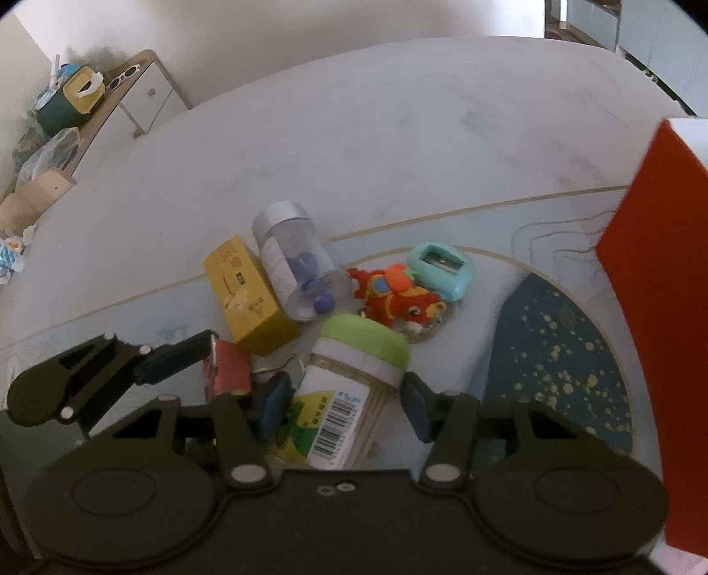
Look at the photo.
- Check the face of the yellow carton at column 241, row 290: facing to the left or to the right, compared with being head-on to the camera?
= Left
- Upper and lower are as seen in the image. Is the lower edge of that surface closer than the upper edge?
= Yes
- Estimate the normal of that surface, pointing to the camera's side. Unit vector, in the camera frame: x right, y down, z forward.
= (-0.24, -0.41, -0.88)
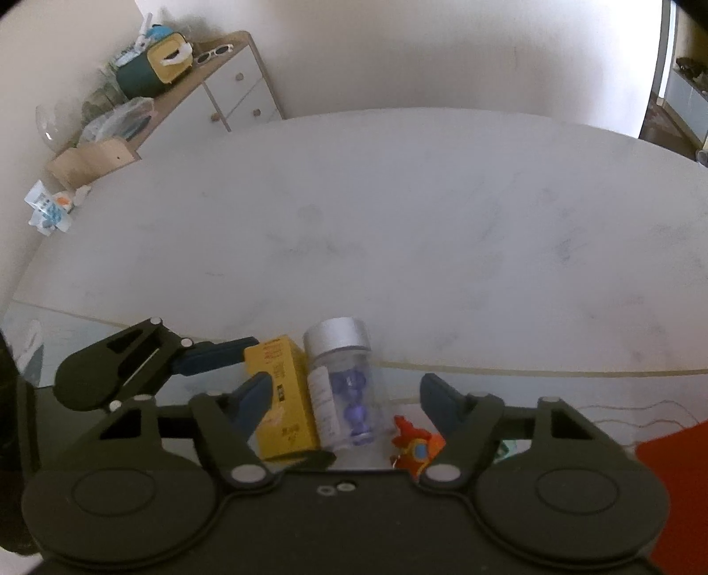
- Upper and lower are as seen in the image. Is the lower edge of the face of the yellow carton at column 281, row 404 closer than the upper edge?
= Yes
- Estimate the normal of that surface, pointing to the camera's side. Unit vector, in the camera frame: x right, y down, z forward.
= (-0.23, -0.52, -0.82)
